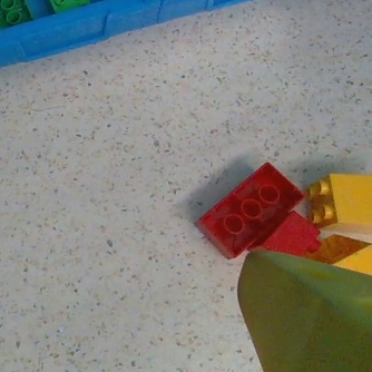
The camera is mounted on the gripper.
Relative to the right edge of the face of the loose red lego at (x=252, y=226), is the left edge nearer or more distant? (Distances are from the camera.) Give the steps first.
Normal (right, down, forward): (0.14, -0.26, -0.96)
Result: Nearer
